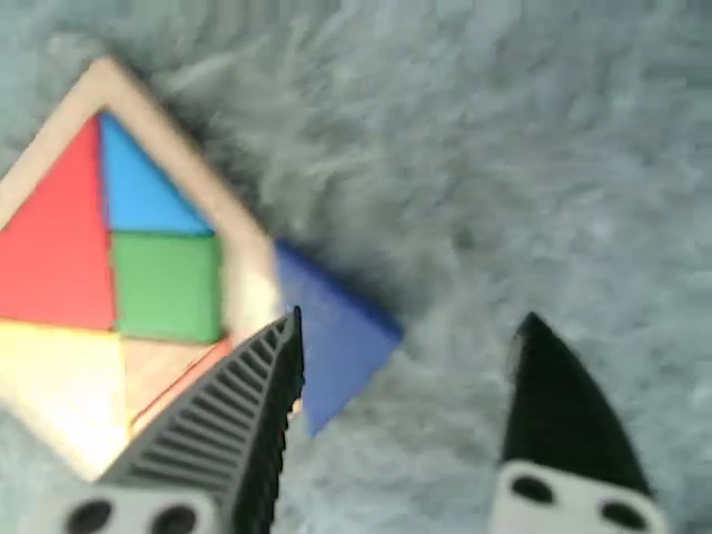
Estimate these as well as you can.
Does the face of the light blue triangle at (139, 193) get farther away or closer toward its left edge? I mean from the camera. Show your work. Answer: Normal (right, down, forward): [-0.12, 0.23, -0.96]
Result: Farther away
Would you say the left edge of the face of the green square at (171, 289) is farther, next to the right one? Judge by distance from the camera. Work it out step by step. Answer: Normal (right, down, forward): [-0.15, 0.26, -0.95]
Result: Yes
